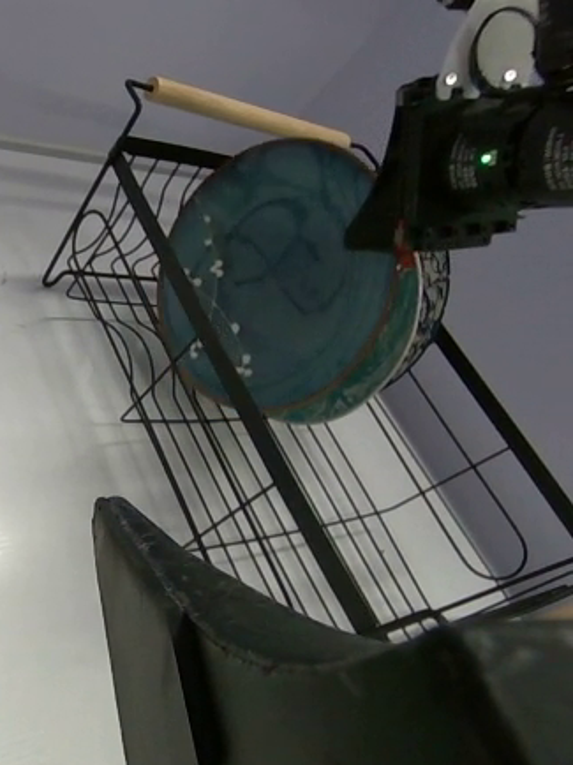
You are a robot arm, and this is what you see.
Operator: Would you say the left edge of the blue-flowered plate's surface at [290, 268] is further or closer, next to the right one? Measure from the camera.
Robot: further
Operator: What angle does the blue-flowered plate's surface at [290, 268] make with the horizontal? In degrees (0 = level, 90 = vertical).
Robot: 86 deg
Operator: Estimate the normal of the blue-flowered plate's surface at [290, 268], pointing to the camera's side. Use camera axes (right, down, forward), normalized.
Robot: (-0.50, 0.04, -0.87)
